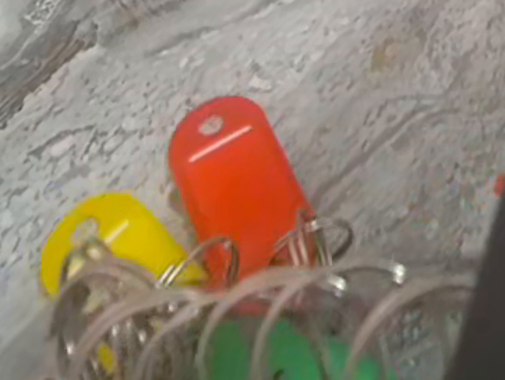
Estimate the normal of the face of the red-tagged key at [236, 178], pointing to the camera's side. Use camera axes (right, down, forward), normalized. x=-0.12, y=-0.51, z=-0.85
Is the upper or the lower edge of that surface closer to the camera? lower
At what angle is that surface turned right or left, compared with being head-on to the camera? left by 9°
